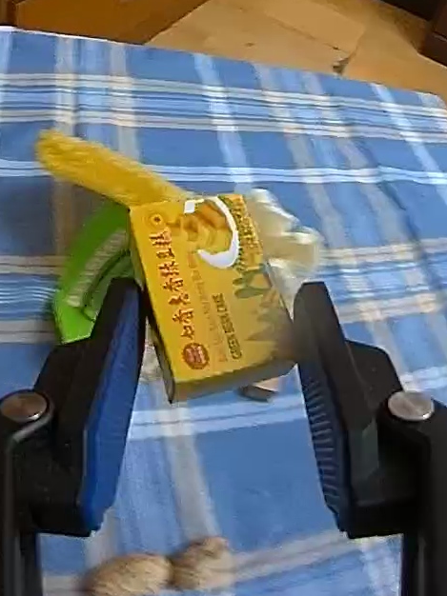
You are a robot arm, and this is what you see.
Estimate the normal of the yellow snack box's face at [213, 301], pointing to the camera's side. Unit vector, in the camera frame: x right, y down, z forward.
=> [0.11, -0.35, -0.93]
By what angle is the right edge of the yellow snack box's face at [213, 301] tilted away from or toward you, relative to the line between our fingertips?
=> away from me by 6°
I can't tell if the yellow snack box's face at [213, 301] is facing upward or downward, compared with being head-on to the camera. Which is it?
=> upward
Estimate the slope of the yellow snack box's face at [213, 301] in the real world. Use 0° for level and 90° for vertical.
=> 17°
